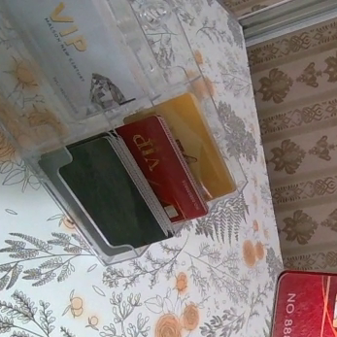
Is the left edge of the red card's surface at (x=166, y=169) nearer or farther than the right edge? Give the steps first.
Normal (right, down, forward): (-0.20, 0.38, -0.90)
Result: Farther
